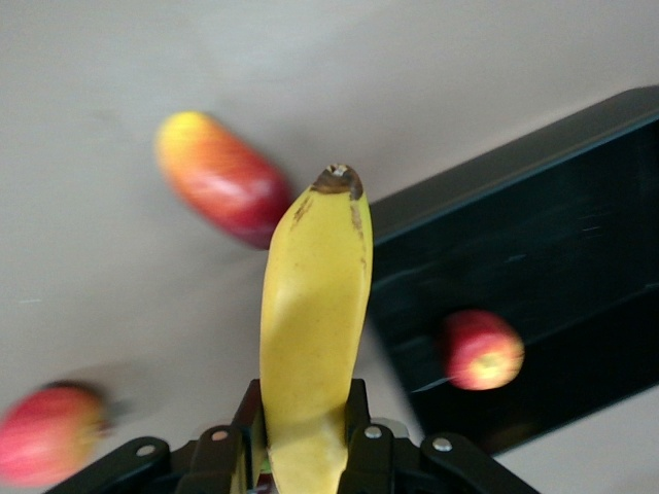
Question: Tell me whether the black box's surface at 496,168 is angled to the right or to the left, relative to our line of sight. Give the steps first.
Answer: Normal (right, down, forward): (-0.39, -0.88, -0.27)
Result: left

